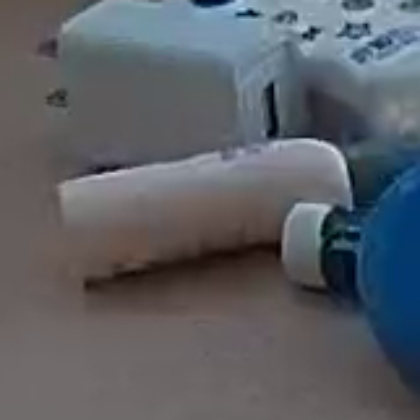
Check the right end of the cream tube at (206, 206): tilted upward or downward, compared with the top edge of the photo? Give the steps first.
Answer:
Ends: right (349, 171); left (64, 245)
Result: upward
